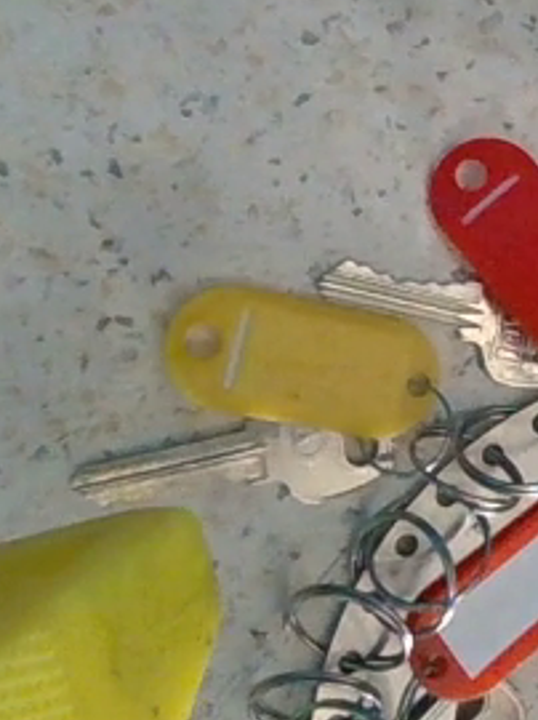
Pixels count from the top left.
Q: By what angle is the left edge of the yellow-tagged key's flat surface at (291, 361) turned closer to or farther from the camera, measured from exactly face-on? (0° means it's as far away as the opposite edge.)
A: closer to the camera by 6°
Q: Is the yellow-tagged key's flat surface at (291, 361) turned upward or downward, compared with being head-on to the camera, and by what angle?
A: downward by 5°
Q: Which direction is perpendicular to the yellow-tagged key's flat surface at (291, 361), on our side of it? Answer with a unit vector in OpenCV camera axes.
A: (0.09, 0.09, -0.99)
